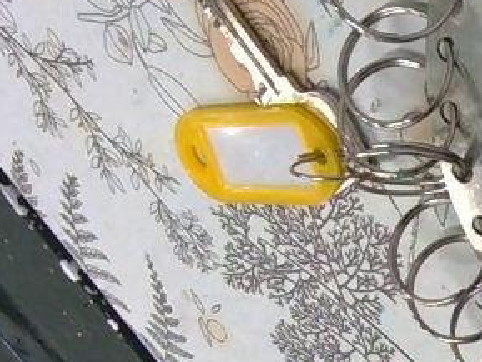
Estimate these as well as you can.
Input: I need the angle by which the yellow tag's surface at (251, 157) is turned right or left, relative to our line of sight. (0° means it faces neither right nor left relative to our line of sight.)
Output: left by 47°
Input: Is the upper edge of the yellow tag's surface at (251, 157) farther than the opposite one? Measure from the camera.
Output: no
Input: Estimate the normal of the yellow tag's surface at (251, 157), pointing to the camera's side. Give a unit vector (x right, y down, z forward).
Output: [-0.70, 0.34, -0.62]
